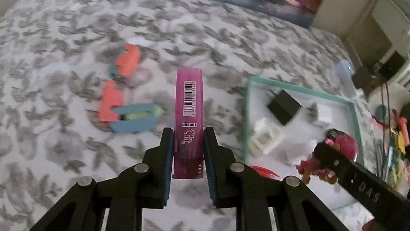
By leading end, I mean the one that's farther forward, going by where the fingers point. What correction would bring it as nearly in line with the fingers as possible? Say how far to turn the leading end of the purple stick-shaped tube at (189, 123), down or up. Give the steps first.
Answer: Ends: upper (190, 67); lower (188, 179)
Axis, lower to upper (right, down, forward): [-0.01, -0.96, 0.27]
Fingers: [-0.11, -0.42, 0.90]
Result: Turn it down by 50°
